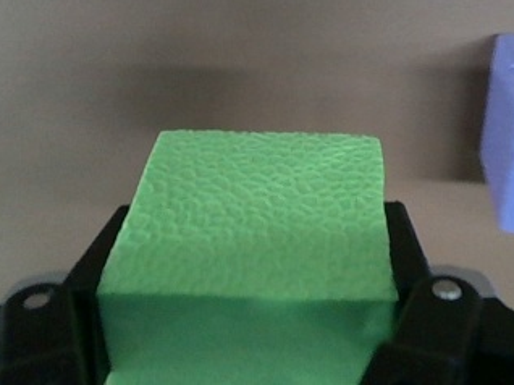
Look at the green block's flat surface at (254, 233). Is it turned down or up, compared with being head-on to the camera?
up

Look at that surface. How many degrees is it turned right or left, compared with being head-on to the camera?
left by 3°

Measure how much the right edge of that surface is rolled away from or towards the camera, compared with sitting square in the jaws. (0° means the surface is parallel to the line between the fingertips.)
away by 1°

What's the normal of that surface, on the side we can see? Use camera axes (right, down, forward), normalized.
x=-0.03, y=-0.80, z=-0.60

